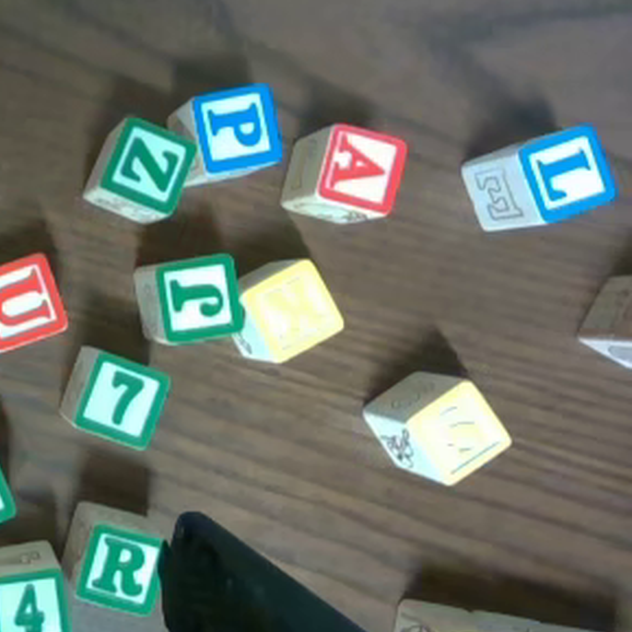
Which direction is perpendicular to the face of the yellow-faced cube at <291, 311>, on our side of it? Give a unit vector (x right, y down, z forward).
x=0.46, y=0.03, z=-0.89
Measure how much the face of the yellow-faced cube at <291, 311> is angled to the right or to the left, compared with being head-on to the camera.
Right by 26 degrees.
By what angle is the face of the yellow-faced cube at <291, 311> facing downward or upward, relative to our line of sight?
Down by 1 degree.
